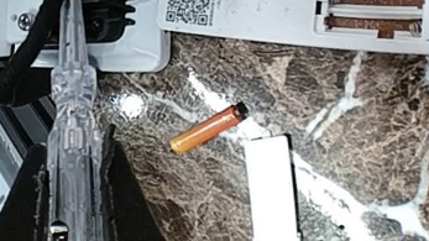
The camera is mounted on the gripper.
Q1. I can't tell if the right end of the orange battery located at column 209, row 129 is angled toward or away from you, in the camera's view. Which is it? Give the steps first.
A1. Ends: right column 246, row 108; left column 172, row 148
Axis, left to right (right, down, forward): (0.80, -0.44, -0.41)
Result: Toward me

